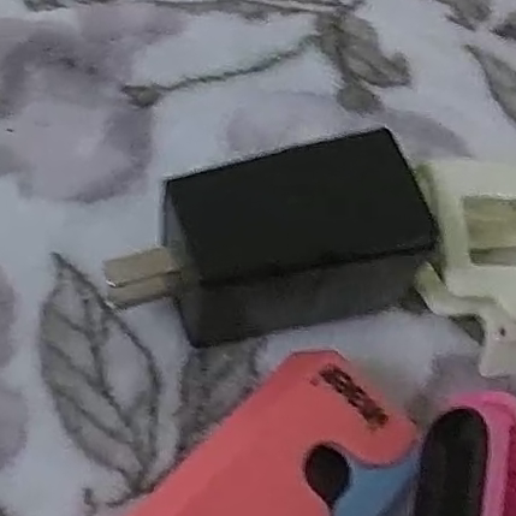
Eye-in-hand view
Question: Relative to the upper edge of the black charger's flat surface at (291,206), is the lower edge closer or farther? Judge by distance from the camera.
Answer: Closer

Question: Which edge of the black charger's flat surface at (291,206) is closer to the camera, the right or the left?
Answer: The left edge

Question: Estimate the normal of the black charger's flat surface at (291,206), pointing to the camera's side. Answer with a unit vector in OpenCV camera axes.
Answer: (0.11, -0.42, -0.90)

